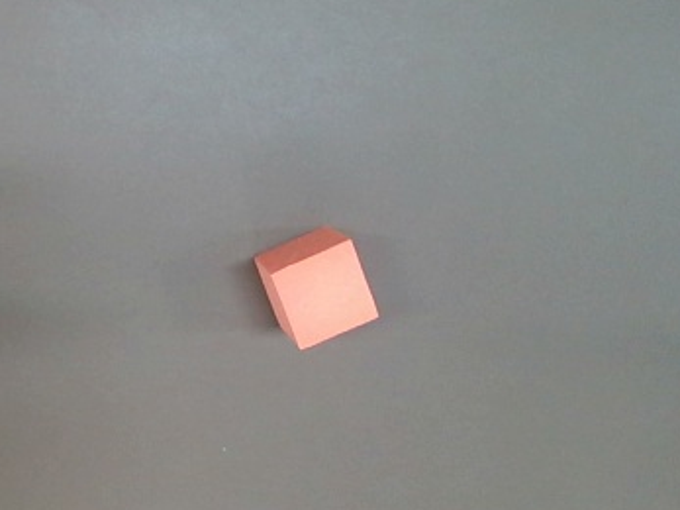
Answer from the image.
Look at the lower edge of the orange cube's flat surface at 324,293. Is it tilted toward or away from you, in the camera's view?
away
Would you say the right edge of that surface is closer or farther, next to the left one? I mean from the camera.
farther
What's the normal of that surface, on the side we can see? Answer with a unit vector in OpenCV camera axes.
(0.30, 0.17, -0.94)
